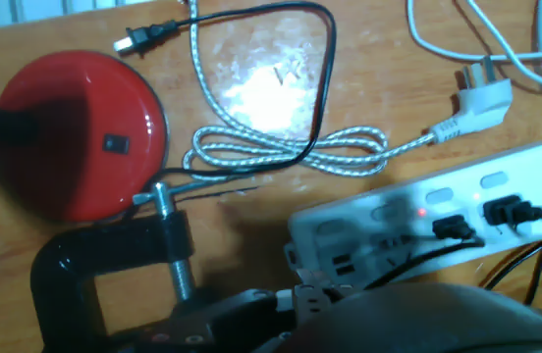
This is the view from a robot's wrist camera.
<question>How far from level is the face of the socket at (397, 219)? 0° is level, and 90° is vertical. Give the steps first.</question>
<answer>Normal (right, down, forward): x=-0.01, y=0.00, z=-1.00
Up: x=-0.01, y=-0.01, z=-1.00
Result: 0°</answer>
